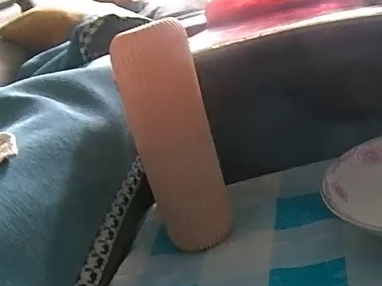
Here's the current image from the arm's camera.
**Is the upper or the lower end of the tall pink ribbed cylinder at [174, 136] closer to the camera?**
Upper.

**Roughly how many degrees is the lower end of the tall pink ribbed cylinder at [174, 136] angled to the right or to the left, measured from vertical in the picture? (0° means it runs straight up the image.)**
16 degrees right.

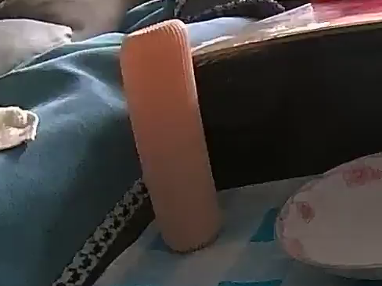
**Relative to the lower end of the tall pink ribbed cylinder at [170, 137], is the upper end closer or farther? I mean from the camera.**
Closer.

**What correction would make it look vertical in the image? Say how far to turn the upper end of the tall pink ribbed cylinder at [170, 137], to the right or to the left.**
Turn it 11 degrees right.

